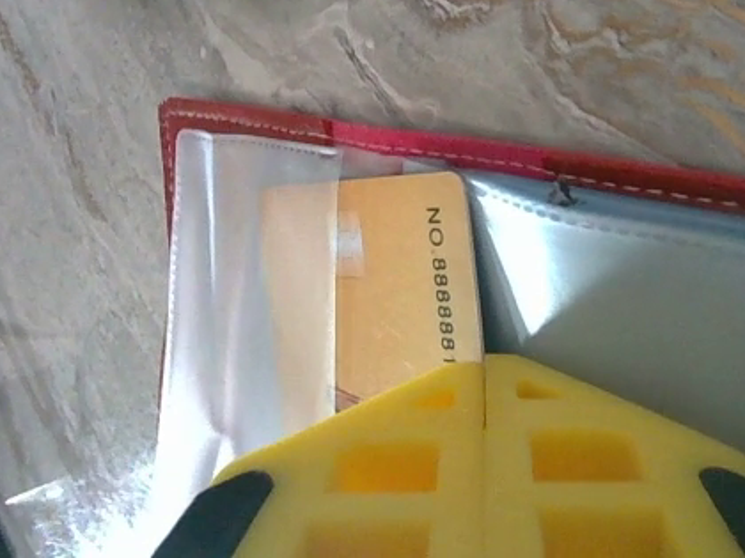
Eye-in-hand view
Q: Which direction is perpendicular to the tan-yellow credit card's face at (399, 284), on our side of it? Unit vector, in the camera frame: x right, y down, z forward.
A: [-0.74, 0.14, -0.66]
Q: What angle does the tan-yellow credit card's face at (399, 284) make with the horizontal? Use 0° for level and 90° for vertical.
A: 7 degrees
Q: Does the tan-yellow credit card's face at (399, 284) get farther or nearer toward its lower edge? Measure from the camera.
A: farther
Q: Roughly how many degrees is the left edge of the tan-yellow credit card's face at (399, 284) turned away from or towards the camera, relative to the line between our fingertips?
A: 39 degrees away from the camera
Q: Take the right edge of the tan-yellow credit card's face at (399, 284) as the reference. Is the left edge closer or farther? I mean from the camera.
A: farther
